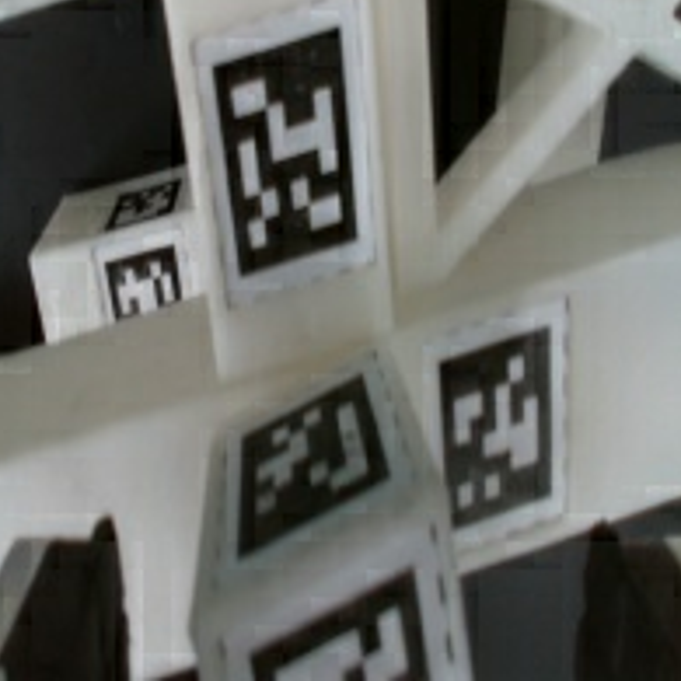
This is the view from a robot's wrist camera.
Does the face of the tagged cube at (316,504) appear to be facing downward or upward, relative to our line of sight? upward
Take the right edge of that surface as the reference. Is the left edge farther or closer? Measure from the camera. farther
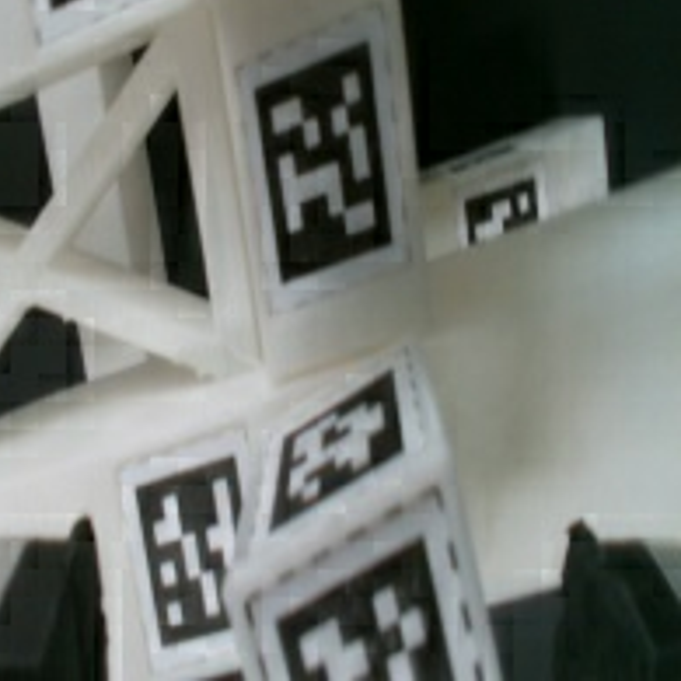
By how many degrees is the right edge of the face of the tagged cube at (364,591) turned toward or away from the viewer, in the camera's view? 3° away from the viewer
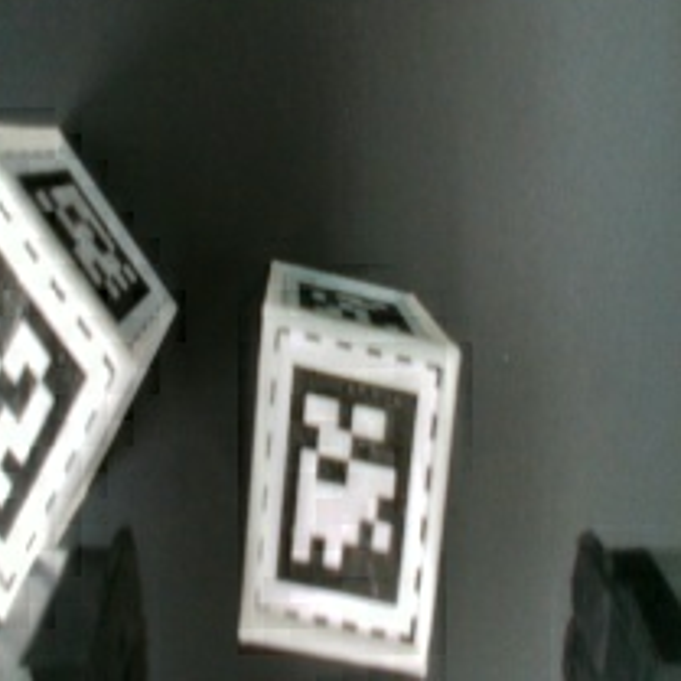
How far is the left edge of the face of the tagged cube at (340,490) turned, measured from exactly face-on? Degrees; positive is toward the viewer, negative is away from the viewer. 6
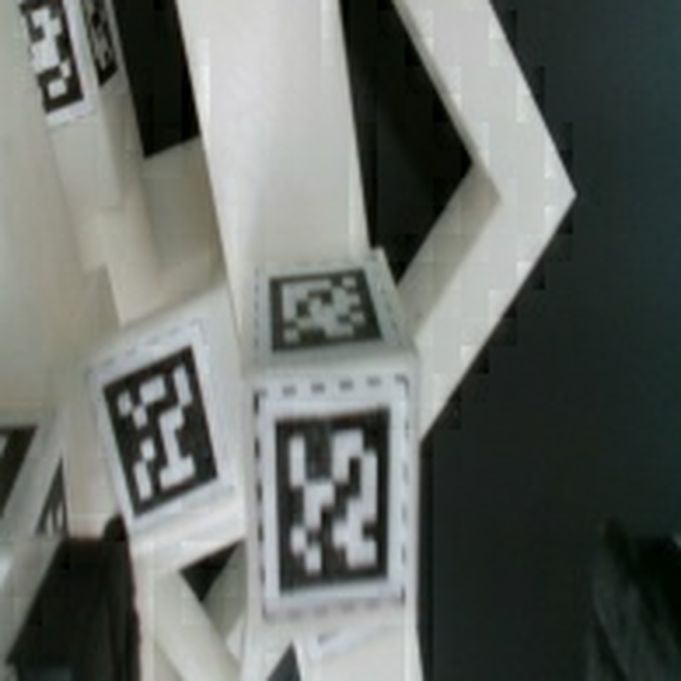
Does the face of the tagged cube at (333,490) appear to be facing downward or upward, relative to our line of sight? downward
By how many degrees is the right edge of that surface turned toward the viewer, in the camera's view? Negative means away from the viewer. -9
